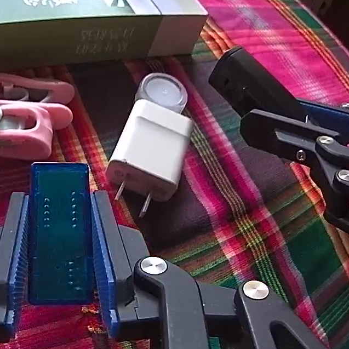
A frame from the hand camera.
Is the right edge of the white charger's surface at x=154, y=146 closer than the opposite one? No
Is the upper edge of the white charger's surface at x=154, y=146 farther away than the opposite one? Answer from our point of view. Yes
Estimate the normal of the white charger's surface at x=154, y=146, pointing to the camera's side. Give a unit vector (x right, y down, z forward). [0.34, -0.46, -0.82]
